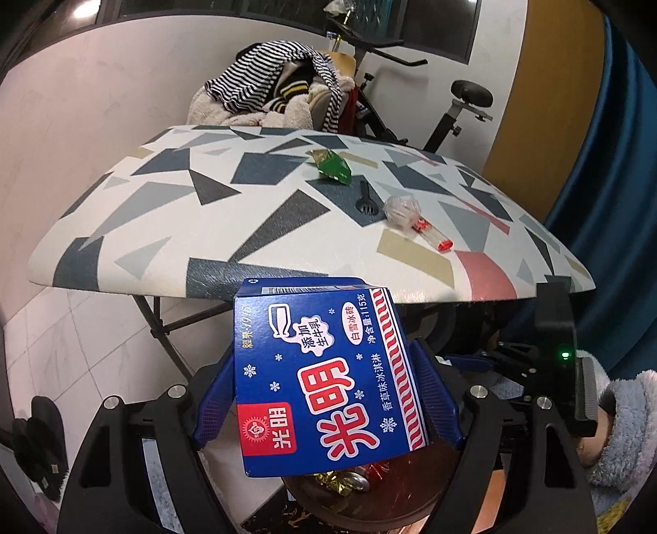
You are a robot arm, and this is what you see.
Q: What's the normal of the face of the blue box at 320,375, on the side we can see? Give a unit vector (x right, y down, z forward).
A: [0.14, -0.61, -0.78]
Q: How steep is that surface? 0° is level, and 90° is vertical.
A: 10°
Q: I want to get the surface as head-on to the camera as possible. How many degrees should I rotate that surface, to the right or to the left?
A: turn it 7° to the left
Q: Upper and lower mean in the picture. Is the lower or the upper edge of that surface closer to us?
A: the lower edge
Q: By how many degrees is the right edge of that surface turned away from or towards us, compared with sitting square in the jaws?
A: 7° away from us
